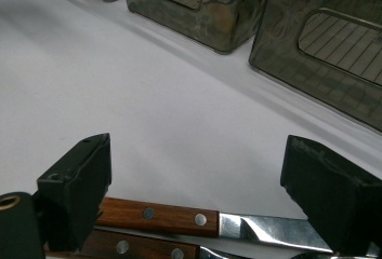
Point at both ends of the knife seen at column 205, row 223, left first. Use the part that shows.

column 98, row 210 and column 330, row 238

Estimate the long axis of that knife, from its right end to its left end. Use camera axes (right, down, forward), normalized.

x=-0.99, y=-0.11, z=-0.04

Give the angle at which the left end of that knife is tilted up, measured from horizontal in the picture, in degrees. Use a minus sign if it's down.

7

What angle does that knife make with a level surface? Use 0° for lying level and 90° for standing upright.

4°

